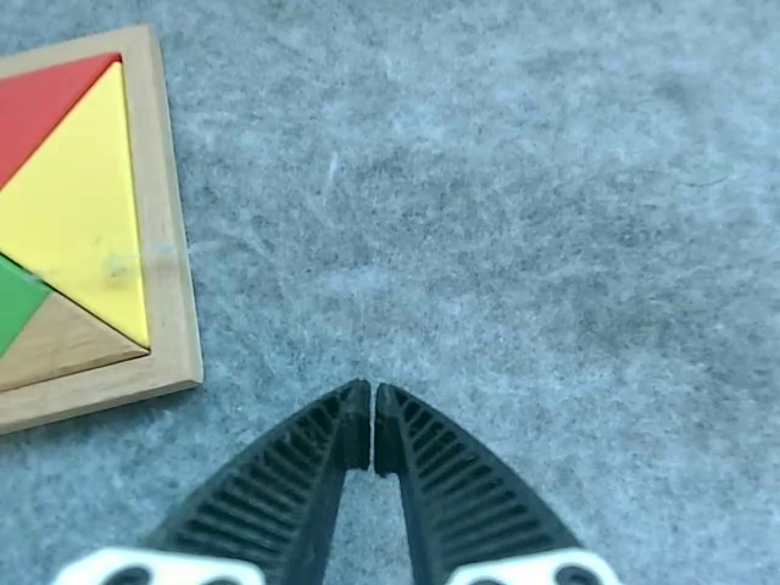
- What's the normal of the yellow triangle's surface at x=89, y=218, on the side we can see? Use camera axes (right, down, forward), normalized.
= [-0.06, -0.29, -0.95]
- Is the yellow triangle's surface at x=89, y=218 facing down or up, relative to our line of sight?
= up
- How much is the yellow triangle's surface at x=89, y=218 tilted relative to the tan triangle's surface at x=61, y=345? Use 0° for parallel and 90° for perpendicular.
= 2 degrees
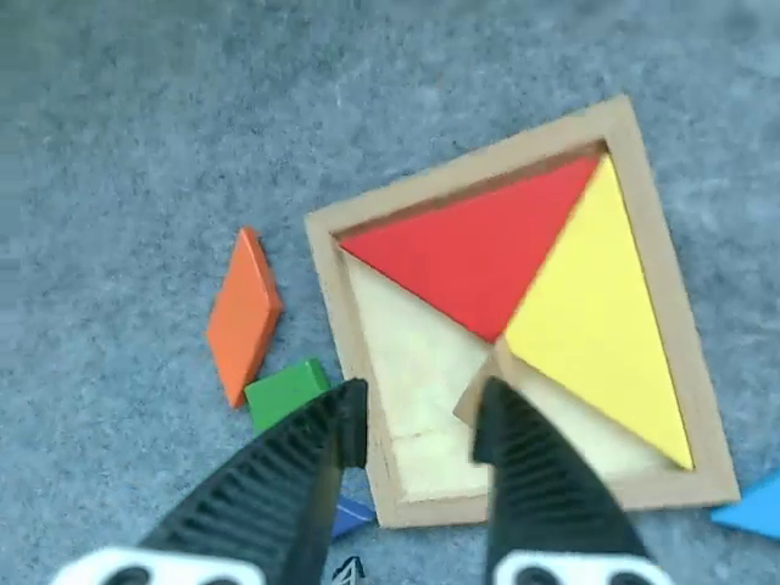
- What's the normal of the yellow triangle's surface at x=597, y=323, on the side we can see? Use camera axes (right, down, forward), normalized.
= [-0.41, 0.04, -0.91]
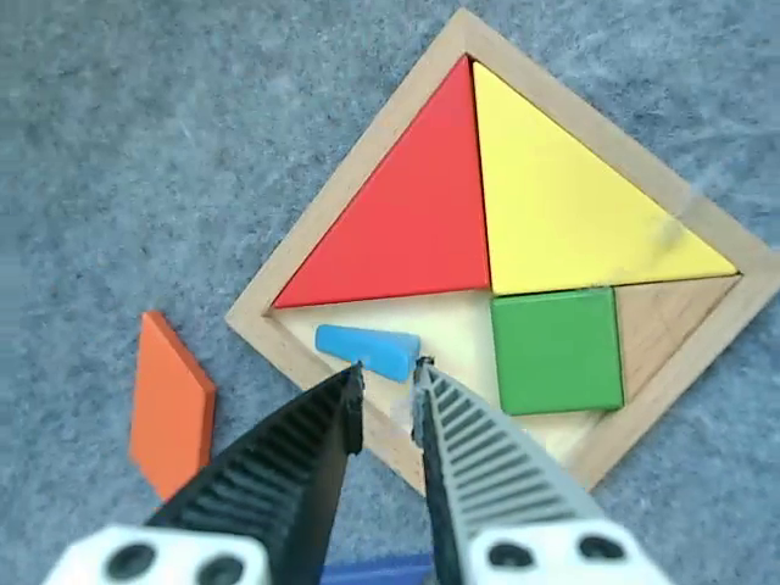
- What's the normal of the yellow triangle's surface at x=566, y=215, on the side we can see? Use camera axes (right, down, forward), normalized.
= [-0.13, 0.06, -0.99]
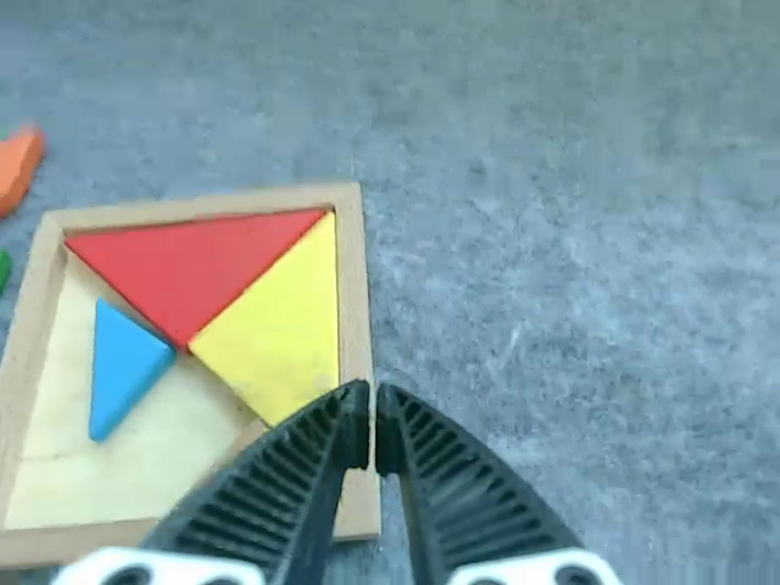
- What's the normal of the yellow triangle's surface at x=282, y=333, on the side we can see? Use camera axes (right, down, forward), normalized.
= [-0.05, -0.48, -0.88]
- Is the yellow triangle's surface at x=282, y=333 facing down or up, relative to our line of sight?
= up
